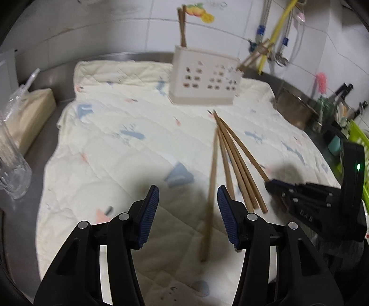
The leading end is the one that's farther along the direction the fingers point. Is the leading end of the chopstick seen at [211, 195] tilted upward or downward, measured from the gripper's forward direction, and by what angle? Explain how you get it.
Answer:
Ends: upper [216, 127]; lower [203, 261]
Axis, lower to upper (right, down, forward): [0.19, -0.68, 0.71]
Fingers: [0.01, -0.27, 0.96]
Result: up by 28°
